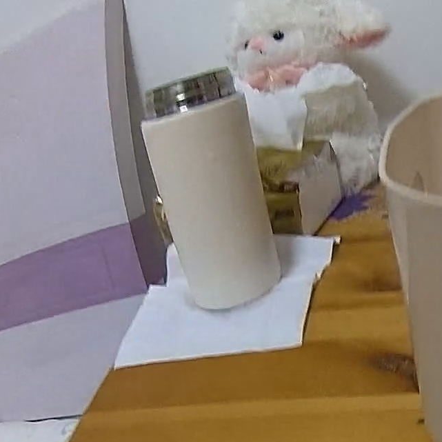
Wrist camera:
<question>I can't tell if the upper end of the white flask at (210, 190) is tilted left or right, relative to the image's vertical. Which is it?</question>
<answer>left</answer>
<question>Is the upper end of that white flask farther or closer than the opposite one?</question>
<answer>closer</answer>
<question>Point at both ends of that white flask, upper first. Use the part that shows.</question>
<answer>(178, 79) and (247, 301)</answer>
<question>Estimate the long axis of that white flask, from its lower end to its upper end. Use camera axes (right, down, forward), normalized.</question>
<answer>x=-0.32, y=-0.89, z=-0.32</answer>
